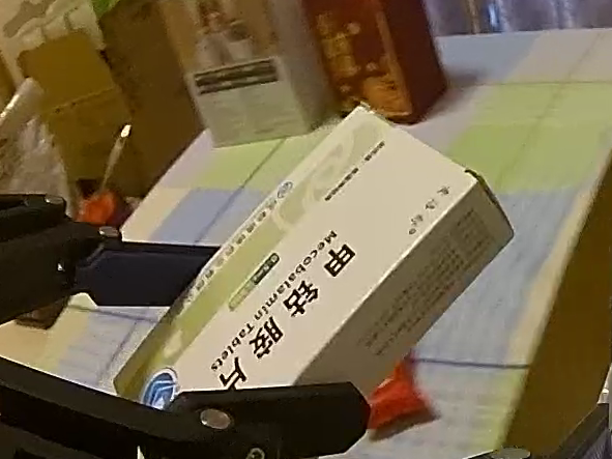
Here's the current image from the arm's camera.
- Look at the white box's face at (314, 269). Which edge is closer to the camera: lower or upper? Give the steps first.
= Normal (right, down, forward): [-0.58, -0.60, -0.55]
Result: the lower edge
